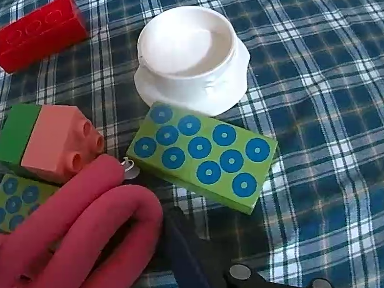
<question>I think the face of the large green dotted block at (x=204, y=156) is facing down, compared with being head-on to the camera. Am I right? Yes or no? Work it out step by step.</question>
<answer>Normal (right, down, forward): [-0.12, -0.40, -0.91]
Result: no</answer>
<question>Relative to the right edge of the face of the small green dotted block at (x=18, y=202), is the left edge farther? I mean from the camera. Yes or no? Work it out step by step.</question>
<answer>Normal (right, down, forward): [-0.11, -0.43, -0.89]
Result: yes</answer>
